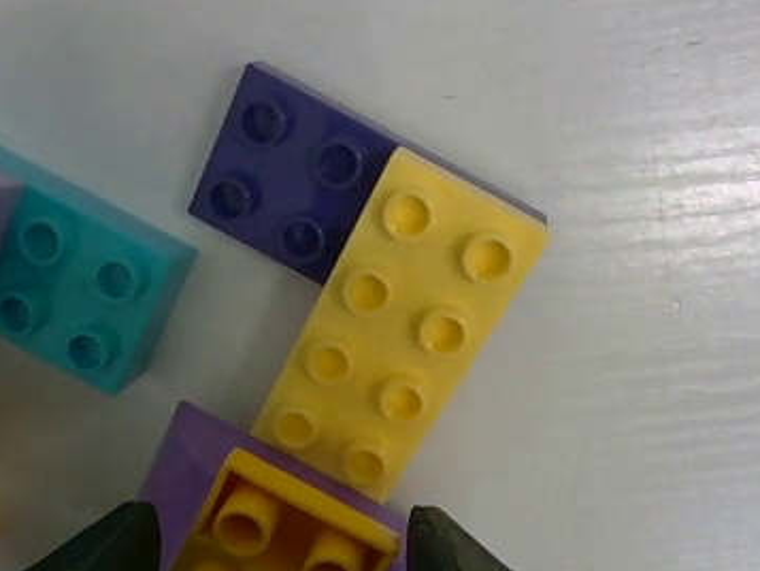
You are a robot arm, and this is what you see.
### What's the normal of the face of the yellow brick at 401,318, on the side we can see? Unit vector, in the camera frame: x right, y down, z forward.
[-0.06, 0.18, -0.98]

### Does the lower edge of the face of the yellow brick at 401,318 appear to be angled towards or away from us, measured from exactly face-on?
away

